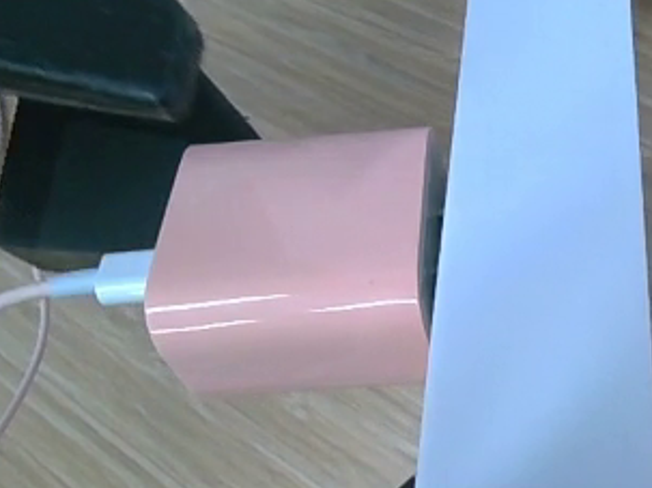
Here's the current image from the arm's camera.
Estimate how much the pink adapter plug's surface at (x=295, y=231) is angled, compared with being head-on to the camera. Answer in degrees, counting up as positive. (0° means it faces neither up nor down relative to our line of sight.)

42

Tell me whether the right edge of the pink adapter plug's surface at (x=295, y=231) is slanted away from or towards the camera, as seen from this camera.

Towards.

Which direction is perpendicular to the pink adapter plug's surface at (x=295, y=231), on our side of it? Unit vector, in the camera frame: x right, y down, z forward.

(-0.30, -0.62, -0.72)

